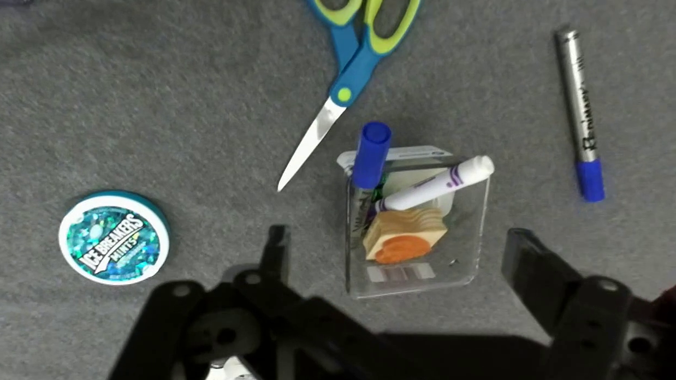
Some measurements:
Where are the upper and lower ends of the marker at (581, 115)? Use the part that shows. (567, 26) and (594, 201)
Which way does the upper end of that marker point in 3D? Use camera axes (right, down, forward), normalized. x=-0.39, y=-0.83, z=-0.39
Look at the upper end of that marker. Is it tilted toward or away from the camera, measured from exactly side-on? toward
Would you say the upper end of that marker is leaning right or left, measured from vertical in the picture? left
